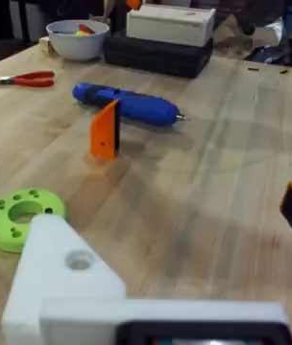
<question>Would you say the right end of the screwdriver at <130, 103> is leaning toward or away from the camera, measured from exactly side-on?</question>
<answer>Toward</answer>
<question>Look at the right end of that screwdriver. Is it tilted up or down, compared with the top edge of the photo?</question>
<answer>Down</answer>
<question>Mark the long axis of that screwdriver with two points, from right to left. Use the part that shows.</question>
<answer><186, 120> and <74, 86></answer>
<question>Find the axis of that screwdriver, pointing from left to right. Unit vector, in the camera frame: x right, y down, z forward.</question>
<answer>(0.85, 0.34, -0.40)</answer>
